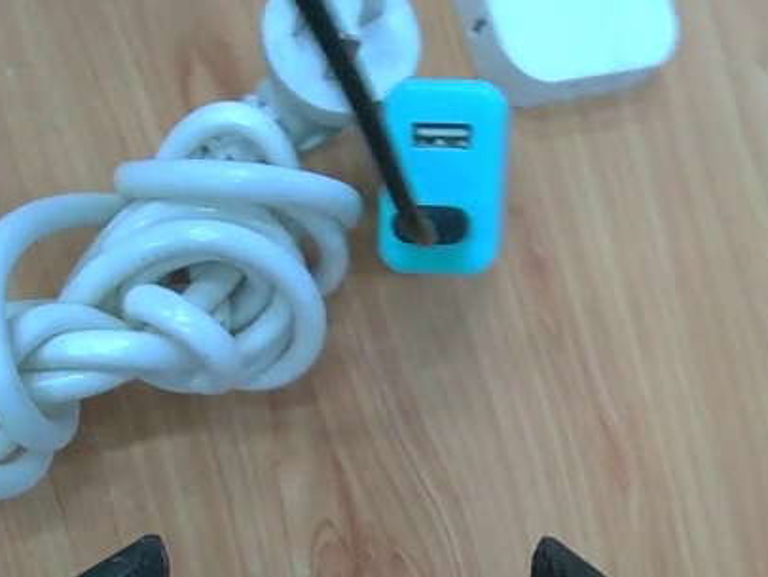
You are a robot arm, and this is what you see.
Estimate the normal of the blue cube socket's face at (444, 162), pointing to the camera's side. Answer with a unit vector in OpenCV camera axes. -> [-0.03, 0.27, -0.96]
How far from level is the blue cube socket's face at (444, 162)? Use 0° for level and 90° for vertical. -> 38°.
